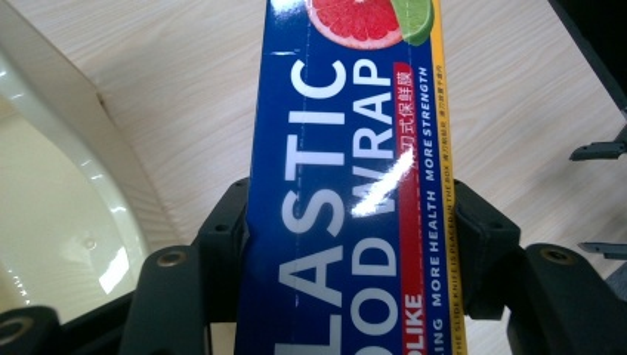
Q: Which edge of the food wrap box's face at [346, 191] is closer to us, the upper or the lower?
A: lower
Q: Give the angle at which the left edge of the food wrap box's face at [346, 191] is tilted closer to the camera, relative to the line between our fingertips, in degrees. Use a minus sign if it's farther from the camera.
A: 2
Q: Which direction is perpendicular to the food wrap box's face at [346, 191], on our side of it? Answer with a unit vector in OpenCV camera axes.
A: (0.03, -0.25, -0.97)
